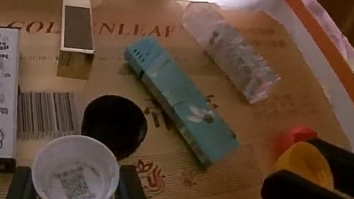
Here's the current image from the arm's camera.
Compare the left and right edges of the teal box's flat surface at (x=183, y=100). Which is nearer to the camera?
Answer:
Left
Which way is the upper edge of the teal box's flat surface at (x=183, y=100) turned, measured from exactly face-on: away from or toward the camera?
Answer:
Away
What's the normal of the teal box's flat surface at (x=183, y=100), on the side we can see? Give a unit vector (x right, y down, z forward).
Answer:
(0.24, -0.48, -0.84)
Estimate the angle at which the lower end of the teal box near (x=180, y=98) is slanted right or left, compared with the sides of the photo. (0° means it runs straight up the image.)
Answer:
Right by 37°
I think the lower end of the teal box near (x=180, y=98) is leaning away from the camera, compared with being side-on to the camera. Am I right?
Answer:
No
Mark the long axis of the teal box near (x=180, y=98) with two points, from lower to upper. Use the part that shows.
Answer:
(x=223, y=157) and (x=134, y=40)
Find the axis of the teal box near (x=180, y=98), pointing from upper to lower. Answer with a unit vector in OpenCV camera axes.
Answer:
(0.58, 0.76, -0.28)
